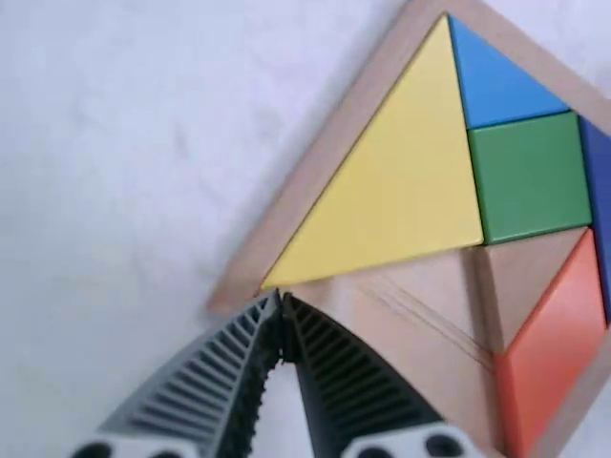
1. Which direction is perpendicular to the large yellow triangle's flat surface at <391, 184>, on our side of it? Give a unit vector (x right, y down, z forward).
x=0.06, y=-0.02, z=-1.00
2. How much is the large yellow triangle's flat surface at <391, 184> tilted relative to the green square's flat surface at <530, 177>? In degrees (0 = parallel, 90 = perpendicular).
1 degree
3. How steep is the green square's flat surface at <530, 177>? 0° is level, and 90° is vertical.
3 degrees
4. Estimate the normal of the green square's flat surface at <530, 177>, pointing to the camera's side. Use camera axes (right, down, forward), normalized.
x=0.07, y=-0.01, z=-1.00
